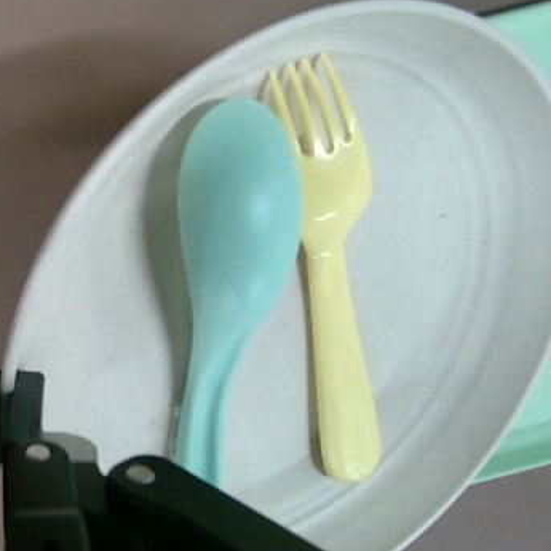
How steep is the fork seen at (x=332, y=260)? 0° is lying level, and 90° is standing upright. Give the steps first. Ends: upper (x=318, y=54); lower (x=345, y=481)
Axis, lower to upper (right, down, forward): (-0.07, -0.82, -0.56)
Up: (0.42, 0.45, -0.78)
Result: 2°
